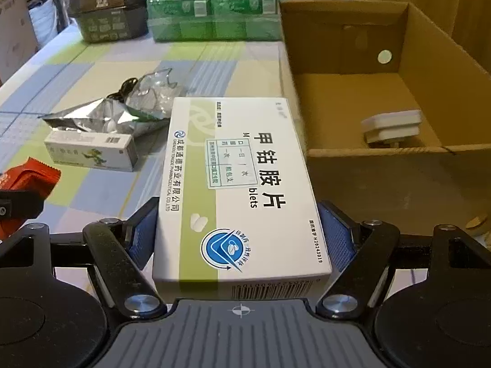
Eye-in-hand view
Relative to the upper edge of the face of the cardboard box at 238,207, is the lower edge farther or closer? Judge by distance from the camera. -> closer
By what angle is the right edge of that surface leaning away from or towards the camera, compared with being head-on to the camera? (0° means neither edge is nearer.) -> 3° away
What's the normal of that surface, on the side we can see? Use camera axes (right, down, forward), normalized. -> x=0.06, y=-0.66, z=-0.75
